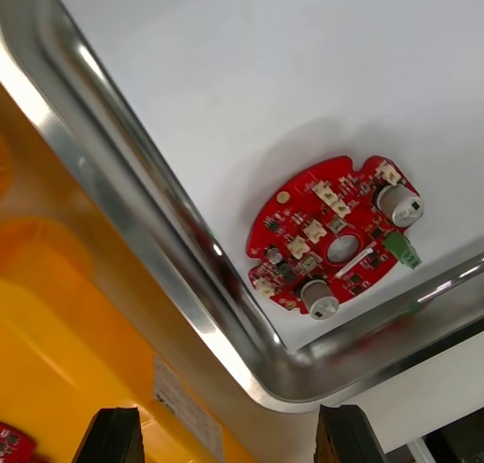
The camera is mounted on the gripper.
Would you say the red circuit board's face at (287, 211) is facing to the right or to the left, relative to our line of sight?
Right.
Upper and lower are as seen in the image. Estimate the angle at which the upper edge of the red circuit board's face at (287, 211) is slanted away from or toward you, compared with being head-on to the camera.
Toward by 31°.
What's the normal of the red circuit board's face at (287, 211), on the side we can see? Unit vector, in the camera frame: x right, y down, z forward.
(0.25, 0.53, -0.81)
